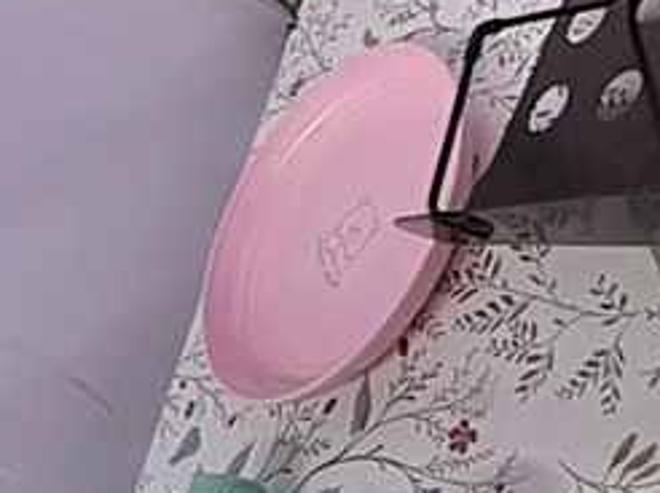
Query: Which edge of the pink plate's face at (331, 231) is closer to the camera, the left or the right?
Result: right
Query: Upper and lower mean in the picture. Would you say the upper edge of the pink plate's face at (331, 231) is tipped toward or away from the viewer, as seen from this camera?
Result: away
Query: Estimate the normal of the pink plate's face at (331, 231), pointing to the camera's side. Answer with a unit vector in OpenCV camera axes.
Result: x=-0.79, y=-0.37, z=-0.49
